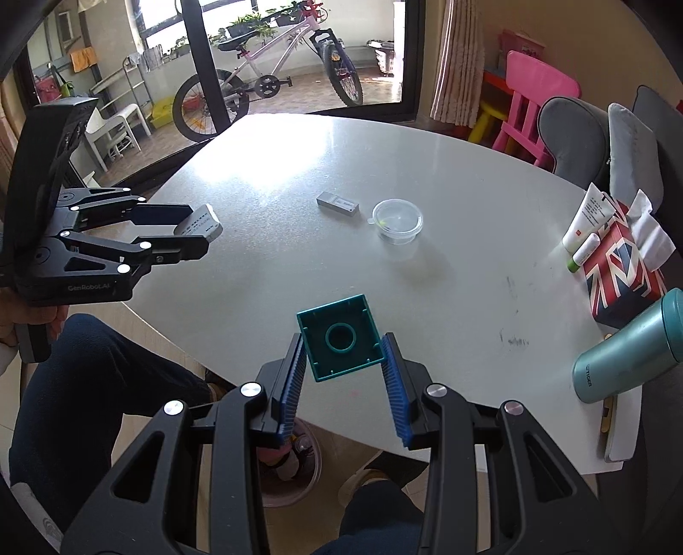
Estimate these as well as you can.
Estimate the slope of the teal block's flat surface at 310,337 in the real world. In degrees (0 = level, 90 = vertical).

16°

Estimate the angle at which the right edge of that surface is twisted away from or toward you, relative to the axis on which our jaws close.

away by 2°

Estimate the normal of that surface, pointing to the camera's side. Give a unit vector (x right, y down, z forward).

[0.03, -0.30, -0.95]

